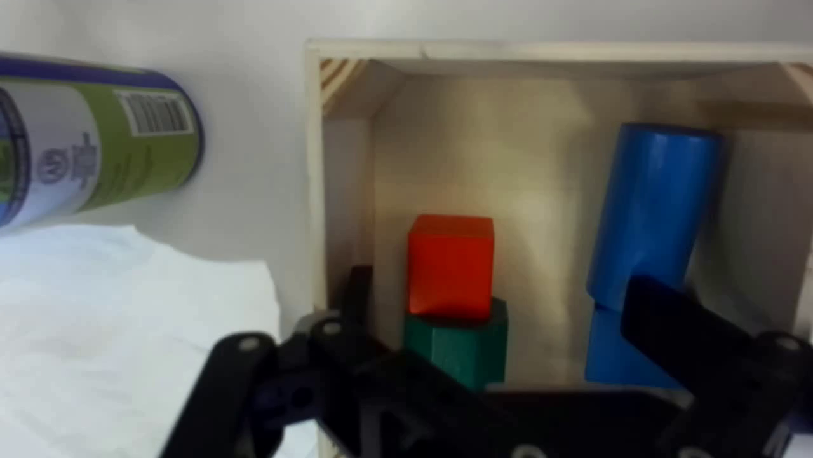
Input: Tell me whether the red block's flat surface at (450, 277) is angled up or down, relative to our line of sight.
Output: Down.
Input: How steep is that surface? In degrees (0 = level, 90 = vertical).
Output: 2 deg.
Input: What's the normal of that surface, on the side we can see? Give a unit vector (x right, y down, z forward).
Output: (-0.13, 0.21, -0.97)
